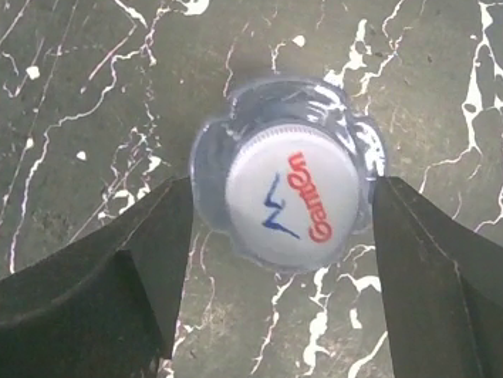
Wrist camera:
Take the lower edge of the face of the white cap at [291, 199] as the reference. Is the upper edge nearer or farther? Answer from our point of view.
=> nearer
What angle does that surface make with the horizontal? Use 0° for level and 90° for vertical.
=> 4°
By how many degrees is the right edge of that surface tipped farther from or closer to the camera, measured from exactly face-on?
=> 5° farther from the camera
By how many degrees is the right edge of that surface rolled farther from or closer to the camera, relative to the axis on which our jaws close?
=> 4° farther from the camera
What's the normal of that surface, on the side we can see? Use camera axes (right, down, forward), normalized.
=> (0.03, 0.22, -0.98)
